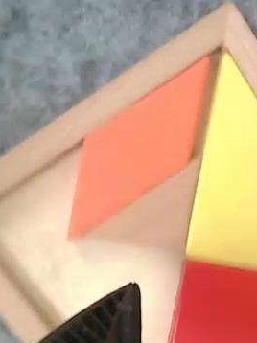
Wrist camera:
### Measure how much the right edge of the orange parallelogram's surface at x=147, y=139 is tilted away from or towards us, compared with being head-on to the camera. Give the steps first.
Normal (right, down, forward): [-0.03, 0.02, -1.00]
Result: 0°

